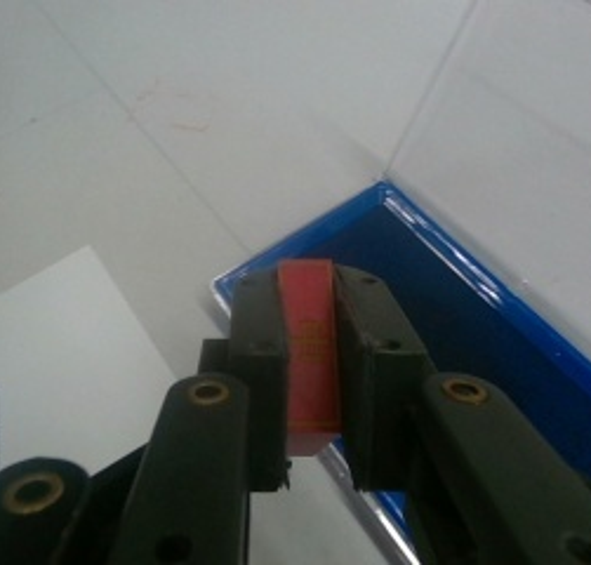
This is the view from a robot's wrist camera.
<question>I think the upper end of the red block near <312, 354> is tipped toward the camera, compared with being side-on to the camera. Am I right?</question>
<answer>no</answer>
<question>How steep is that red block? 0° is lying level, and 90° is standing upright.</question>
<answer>0°</answer>
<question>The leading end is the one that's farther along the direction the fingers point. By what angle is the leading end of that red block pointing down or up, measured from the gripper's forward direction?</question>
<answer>41° up</answer>
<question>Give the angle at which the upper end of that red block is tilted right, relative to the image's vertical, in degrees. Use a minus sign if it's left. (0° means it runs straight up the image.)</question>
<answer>-5</answer>
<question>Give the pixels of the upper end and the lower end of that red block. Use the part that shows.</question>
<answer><303, 259> and <321, 454></answer>
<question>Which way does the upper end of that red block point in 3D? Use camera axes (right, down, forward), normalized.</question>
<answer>x=-0.07, y=-0.86, z=0.51</answer>
